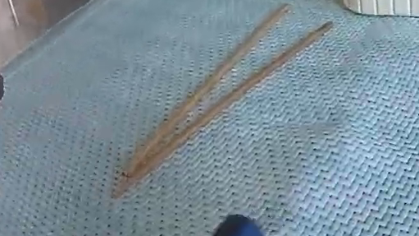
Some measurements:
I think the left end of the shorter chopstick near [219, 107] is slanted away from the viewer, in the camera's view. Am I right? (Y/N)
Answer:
N
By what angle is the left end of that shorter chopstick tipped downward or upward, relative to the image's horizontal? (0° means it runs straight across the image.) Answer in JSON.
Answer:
{"direction": "down", "degrees": 39}
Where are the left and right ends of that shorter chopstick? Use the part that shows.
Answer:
[113, 196] and [331, 22]
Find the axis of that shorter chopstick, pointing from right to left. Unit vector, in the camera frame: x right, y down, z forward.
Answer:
(-0.74, 0.56, -0.38)
